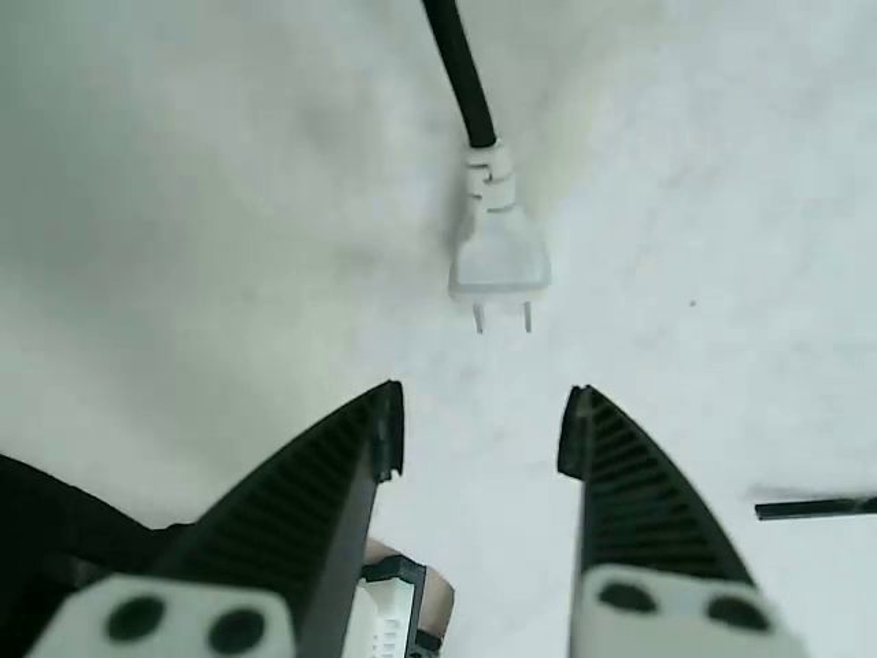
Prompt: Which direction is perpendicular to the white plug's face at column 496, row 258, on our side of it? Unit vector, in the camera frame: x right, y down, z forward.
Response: x=-0.13, y=0.60, z=-0.79

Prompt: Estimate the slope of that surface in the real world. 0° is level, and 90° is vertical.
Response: 4 degrees

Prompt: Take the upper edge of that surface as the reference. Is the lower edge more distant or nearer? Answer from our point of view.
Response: more distant

